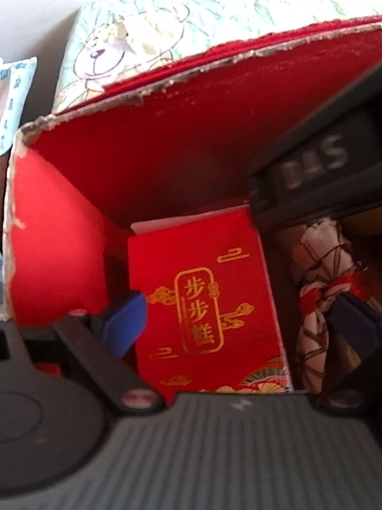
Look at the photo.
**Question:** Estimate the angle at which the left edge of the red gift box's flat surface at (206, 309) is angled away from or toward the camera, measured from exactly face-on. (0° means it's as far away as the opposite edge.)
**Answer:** 15 degrees away

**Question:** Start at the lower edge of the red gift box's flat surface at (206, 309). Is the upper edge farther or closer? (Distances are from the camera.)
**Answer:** Farther

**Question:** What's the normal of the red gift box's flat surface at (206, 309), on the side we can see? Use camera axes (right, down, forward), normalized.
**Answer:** (-0.29, -0.31, -0.91)

